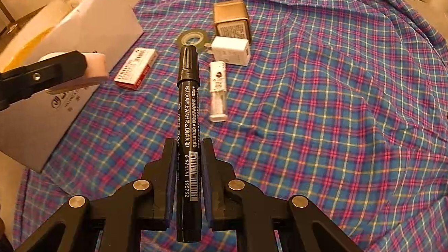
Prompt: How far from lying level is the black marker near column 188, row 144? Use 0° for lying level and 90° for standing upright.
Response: 7 deg.

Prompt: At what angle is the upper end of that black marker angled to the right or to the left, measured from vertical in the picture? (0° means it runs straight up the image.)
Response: 0 deg.

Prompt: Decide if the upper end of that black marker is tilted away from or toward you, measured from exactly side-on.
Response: Away from me.

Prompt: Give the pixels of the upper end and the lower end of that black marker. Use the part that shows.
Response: column 188, row 44 and column 188, row 242

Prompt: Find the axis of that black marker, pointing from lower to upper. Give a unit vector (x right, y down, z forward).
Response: [-0.08, -0.93, 0.36]

